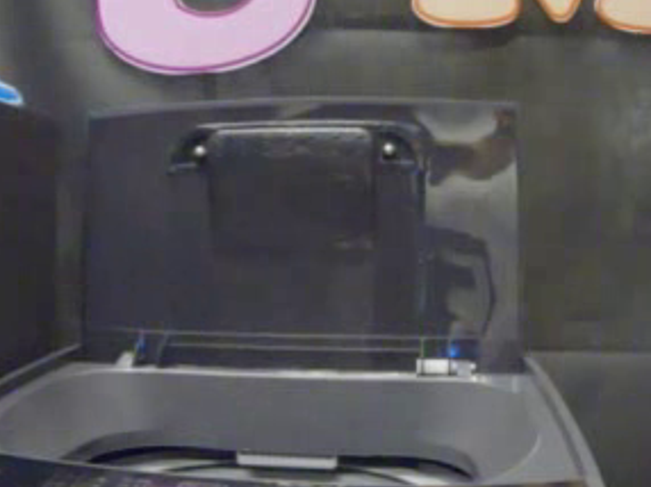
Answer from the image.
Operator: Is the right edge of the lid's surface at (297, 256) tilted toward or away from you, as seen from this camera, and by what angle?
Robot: Toward by 11°.
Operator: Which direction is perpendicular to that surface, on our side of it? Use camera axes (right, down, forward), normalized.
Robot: x=-0.16, y=-0.01, z=-0.99
